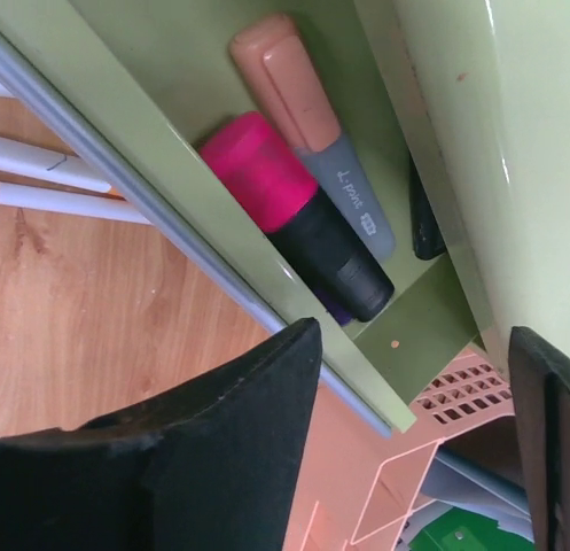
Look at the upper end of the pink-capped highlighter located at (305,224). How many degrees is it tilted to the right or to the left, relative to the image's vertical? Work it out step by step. Ends: upper (225,126); lower (377,313)
Result: 39° left
